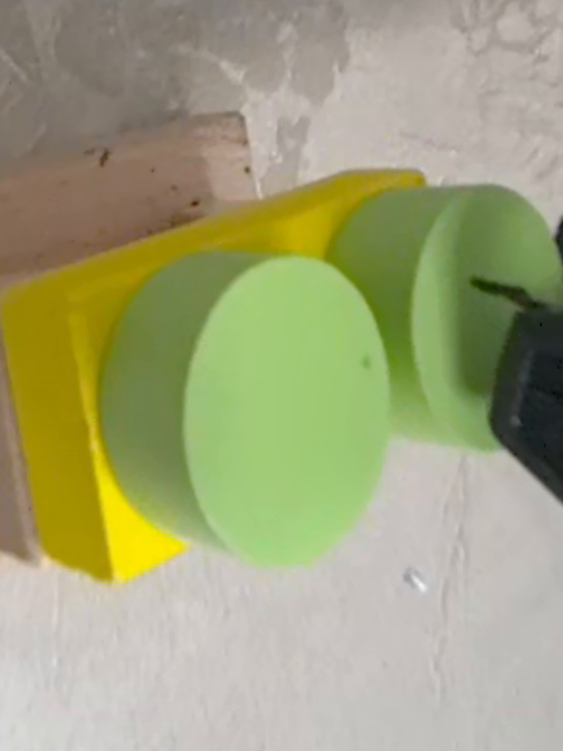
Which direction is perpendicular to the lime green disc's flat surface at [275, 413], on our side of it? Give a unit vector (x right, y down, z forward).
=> (0.66, 0.07, -0.74)
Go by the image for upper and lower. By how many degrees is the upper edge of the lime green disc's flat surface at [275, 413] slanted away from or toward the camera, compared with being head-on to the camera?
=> Toward by 7 deg.
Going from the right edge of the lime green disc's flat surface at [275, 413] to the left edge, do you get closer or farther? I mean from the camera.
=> Closer.
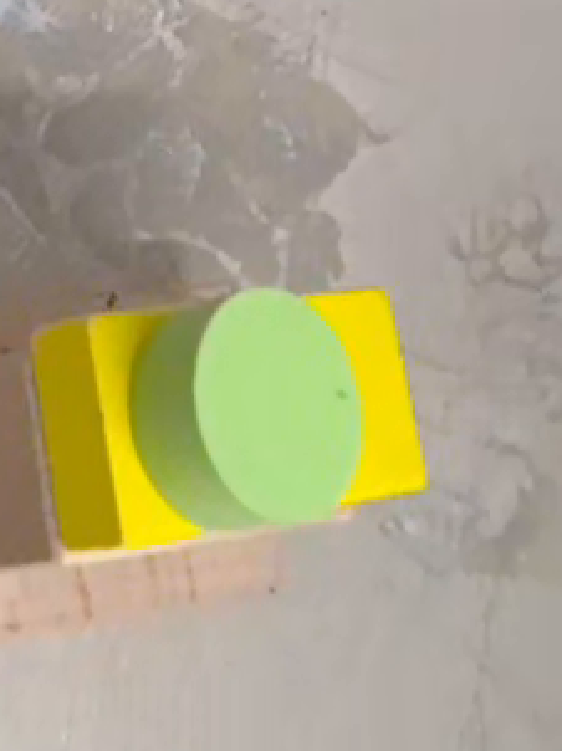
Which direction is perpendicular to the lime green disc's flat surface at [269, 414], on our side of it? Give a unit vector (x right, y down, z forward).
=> (0.66, -0.16, -0.74)
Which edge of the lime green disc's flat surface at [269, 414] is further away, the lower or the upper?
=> Upper.
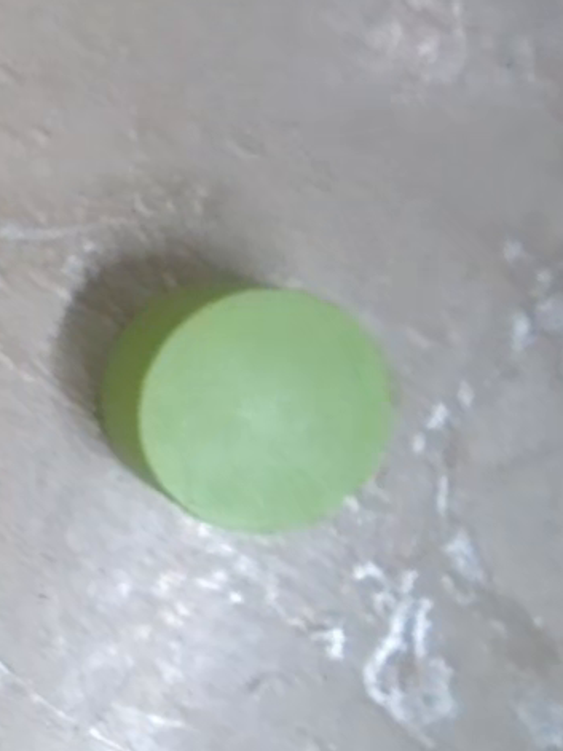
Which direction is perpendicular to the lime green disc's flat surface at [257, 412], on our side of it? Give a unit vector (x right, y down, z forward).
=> (0.39, 0.14, -0.91)
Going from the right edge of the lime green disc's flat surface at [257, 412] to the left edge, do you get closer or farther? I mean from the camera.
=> Closer.
